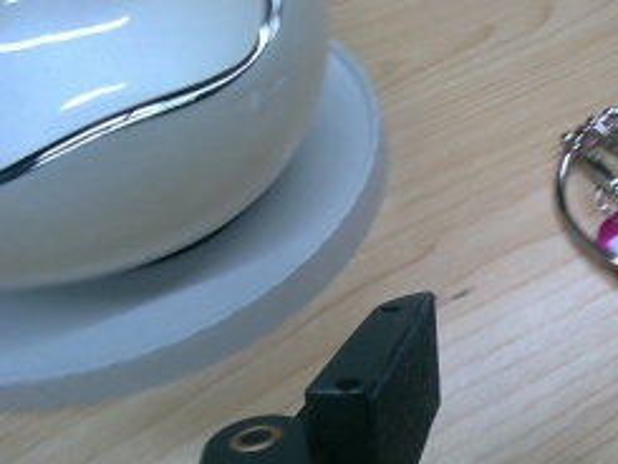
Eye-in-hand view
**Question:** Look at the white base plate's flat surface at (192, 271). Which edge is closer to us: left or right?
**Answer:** the right edge

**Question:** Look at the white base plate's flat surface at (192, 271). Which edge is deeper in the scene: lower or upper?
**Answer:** the upper edge

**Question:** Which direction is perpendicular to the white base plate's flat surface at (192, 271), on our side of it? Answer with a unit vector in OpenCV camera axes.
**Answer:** (-0.24, -0.63, -0.74)

